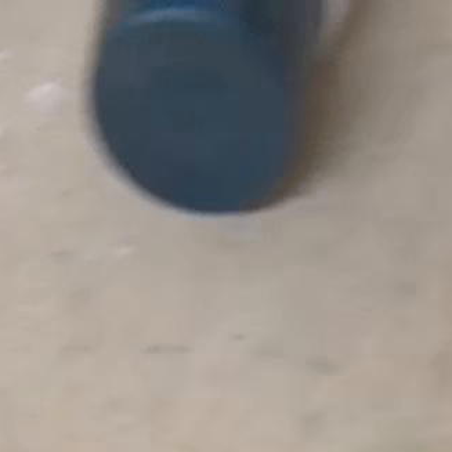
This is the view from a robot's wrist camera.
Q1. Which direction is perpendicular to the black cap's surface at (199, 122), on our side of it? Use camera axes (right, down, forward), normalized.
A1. x=-0.14, y=0.70, z=-0.70

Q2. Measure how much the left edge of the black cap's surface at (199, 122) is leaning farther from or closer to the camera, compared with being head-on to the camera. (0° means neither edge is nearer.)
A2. Farther from the camera by 12 degrees

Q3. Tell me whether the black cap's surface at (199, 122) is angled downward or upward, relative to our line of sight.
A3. Downward

